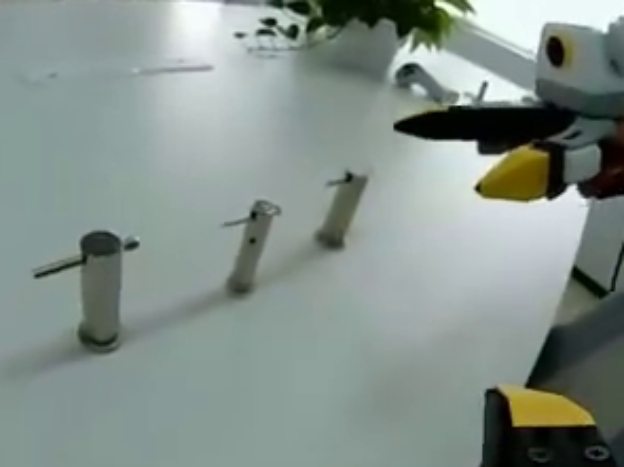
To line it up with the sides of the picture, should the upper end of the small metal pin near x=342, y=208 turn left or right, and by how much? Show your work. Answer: Ends: upper x=356, y=171; lower x=327, y=246
Result: Turn it 21 degrees left.
